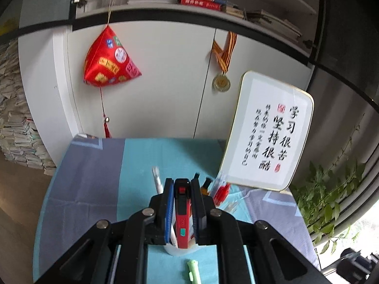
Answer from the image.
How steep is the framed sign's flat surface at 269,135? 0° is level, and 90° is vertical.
65 degrees
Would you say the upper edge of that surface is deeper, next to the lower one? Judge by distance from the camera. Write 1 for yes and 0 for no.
0
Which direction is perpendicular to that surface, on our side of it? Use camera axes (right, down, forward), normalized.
(-0.08, 0.24, -0.97)
